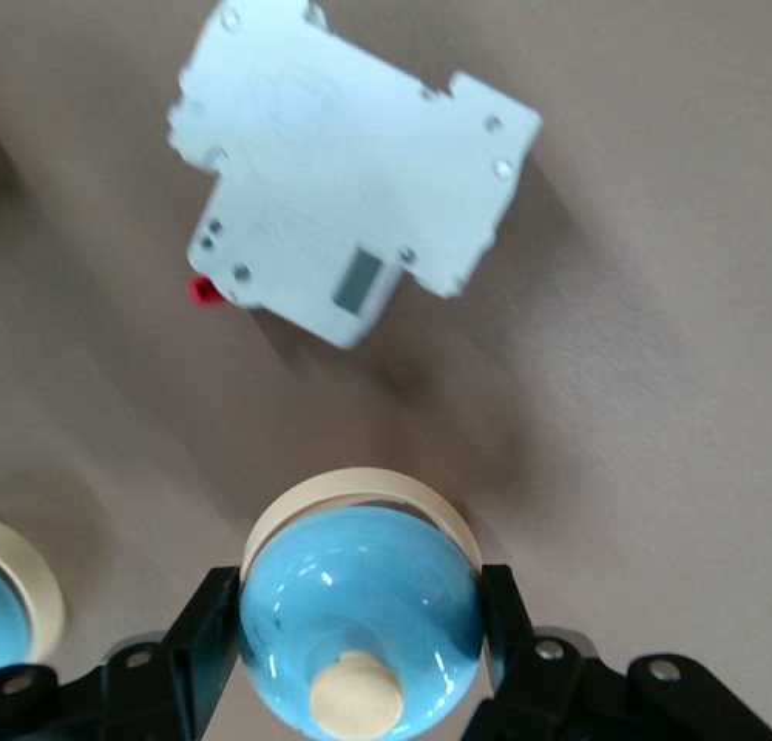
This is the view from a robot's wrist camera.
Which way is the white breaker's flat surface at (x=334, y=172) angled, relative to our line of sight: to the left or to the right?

to the left

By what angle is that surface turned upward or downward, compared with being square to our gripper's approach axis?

downward by 5°

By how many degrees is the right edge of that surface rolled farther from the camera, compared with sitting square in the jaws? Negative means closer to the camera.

-7

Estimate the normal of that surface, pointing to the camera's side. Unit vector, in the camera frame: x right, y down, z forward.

[-0.13, 0.21, -0.97]

